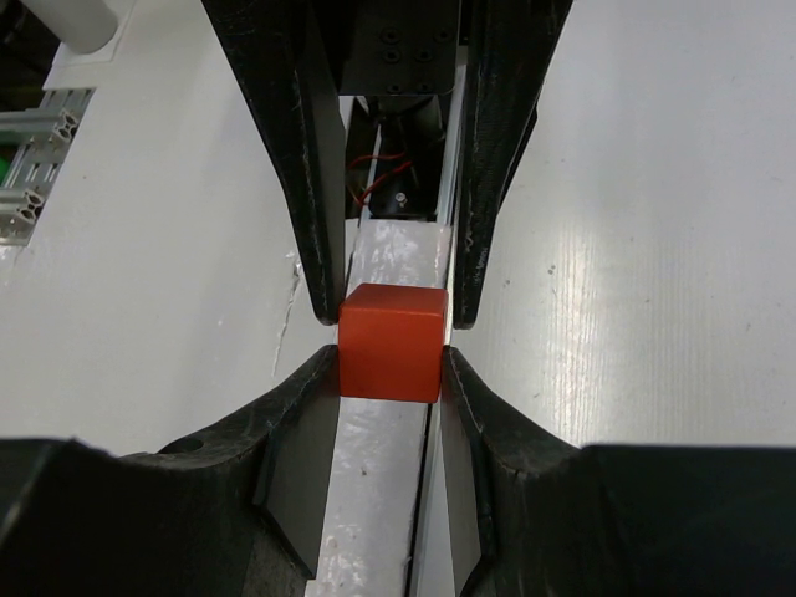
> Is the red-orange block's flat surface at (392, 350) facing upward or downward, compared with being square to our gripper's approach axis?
upward
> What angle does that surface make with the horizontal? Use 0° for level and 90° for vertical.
36 degrees
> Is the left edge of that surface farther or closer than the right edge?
farther
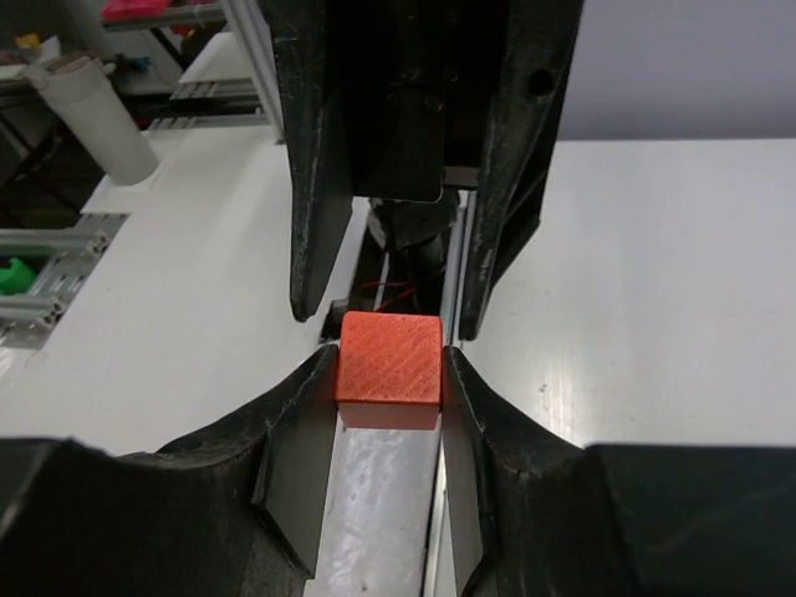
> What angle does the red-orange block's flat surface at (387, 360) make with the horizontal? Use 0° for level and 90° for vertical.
11 degrees
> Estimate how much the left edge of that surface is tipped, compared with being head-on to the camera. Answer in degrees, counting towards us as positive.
-1
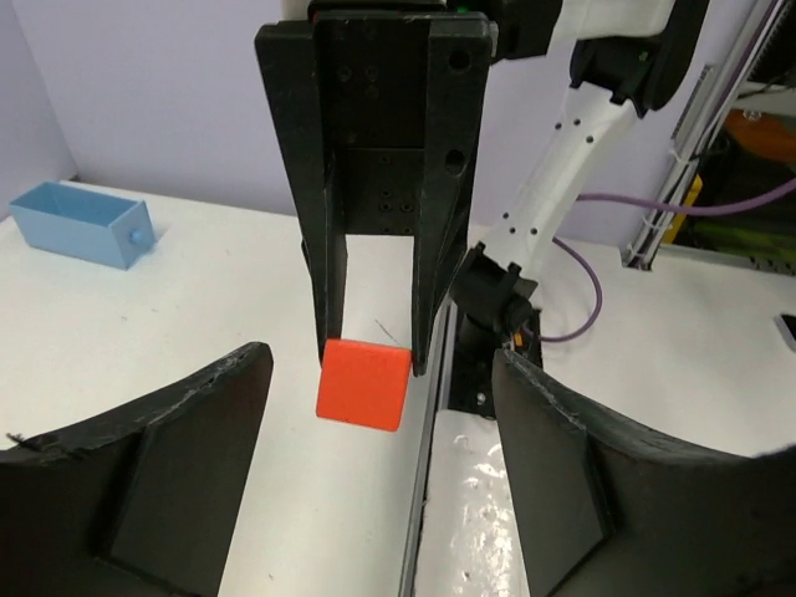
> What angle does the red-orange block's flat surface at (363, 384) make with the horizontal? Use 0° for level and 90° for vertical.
46 degrees
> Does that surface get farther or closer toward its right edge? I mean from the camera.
closer
